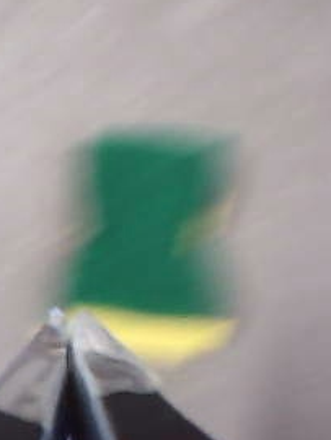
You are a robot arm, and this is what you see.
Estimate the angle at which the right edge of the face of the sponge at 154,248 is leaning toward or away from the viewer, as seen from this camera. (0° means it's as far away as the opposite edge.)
away from the viewer by 3°
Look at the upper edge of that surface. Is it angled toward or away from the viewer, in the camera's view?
away from the viewer
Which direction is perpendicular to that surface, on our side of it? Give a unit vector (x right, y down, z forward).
x=0.05, y=-0.56, z=-0.83
